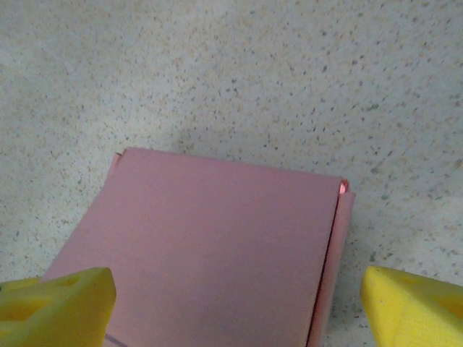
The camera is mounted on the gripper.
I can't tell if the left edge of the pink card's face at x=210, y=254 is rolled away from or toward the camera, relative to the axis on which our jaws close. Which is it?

Away

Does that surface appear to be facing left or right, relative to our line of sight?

Left

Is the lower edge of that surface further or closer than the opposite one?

Closer

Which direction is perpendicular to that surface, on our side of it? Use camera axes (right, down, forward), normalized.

x=-0.31, y=-0.44, z=-0.84

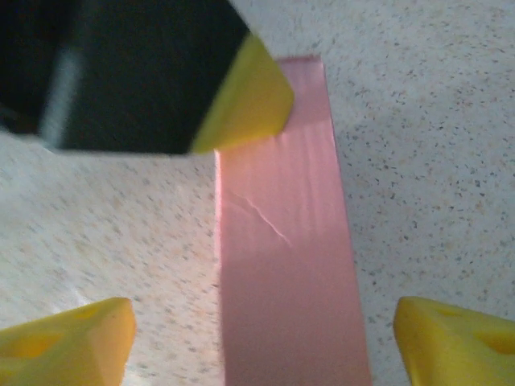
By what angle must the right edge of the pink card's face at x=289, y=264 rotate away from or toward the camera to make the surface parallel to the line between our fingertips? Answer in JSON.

{"turn": "away", "degrees": 4}

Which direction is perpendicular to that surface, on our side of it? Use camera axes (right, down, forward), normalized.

x=-0.09, y=-0.33, z=-0.94

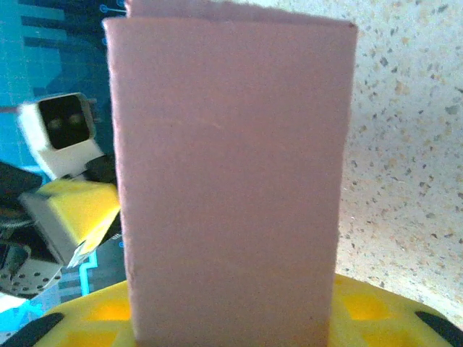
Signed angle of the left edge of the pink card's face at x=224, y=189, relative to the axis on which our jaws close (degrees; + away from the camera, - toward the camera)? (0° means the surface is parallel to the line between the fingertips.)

-5

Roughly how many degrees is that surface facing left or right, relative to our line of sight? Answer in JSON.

{"direction": "right", "degrees": 3}

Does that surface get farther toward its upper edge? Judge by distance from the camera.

No

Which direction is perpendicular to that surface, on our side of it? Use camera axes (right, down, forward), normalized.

x=0.07, y=0.18, z=-0.98

